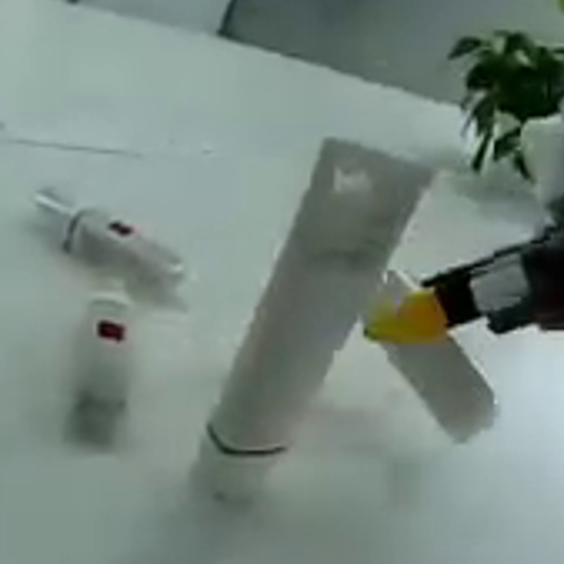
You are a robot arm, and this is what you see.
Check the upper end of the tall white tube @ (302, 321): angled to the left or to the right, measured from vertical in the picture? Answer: right
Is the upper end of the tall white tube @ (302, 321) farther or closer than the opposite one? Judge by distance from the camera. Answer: closer
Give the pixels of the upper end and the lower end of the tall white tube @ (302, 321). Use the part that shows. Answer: (388, 149) and (214, 493)
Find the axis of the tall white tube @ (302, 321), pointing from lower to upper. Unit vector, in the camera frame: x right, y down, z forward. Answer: x=0.39, y=-0.82, z=-0.42
